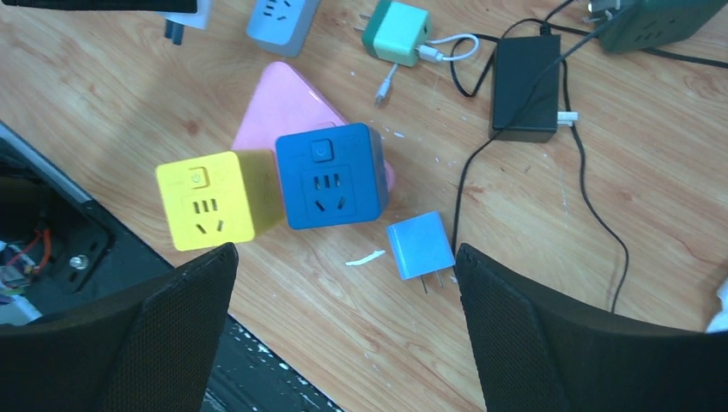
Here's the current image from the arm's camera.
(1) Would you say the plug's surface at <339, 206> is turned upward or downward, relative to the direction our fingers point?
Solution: Up
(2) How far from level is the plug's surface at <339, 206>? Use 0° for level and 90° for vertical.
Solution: 14 degrees
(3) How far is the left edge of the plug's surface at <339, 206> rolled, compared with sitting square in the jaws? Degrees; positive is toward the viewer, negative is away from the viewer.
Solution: -8
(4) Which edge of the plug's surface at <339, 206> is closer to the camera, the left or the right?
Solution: The right edge
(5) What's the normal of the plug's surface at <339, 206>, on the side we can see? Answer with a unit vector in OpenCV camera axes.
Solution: x=-0.14, y=0.13, z=-0.98
